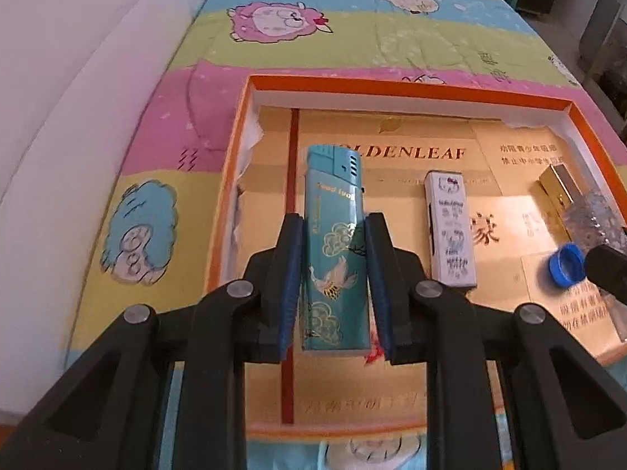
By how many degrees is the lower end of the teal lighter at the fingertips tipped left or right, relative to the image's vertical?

2 degrees right

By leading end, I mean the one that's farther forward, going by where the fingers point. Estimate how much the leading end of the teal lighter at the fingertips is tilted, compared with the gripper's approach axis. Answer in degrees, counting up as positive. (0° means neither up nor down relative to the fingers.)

40

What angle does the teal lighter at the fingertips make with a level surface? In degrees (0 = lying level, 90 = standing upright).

10 degrees

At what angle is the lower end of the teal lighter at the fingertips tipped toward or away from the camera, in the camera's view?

17 degrees toward the camera

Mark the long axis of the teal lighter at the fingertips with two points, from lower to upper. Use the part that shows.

(337, 353) and (332, 145)

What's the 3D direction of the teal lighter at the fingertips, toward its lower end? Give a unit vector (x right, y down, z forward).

[0.00, 0.95, -0.31]

